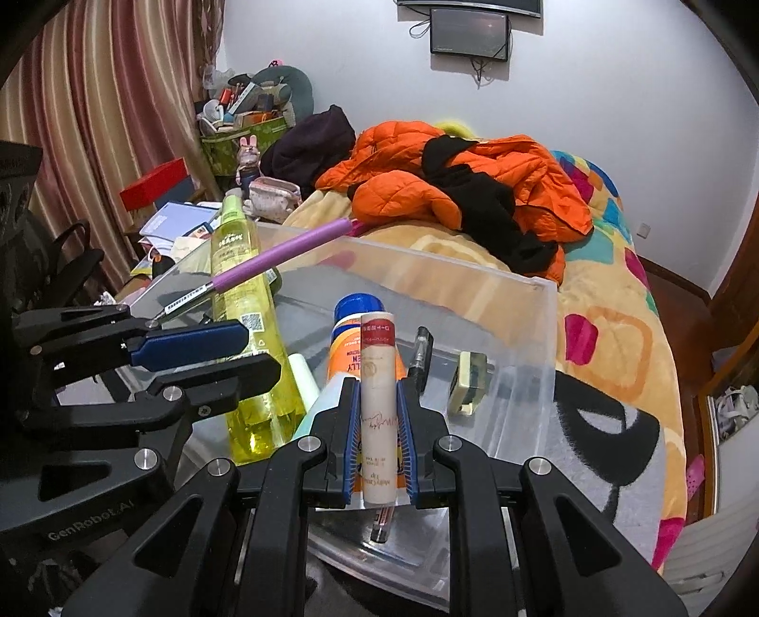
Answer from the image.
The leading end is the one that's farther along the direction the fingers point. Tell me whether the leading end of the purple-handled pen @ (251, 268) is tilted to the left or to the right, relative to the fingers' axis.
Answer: to the right
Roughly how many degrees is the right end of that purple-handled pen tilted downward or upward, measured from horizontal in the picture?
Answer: 27° upward
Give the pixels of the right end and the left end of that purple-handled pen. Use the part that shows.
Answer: (352, 223) and (155, 321)
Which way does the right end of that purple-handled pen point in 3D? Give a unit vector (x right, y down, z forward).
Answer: x=0.81, y=-0.45, z=0.38
